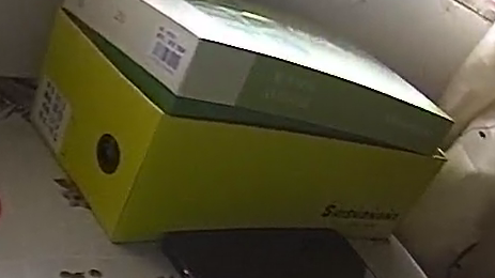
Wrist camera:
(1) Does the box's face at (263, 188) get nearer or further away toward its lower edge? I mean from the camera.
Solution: further away
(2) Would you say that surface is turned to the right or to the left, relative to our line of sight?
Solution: right
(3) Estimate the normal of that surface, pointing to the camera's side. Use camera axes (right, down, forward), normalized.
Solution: x=0.50, y=0.60, z=-0.62
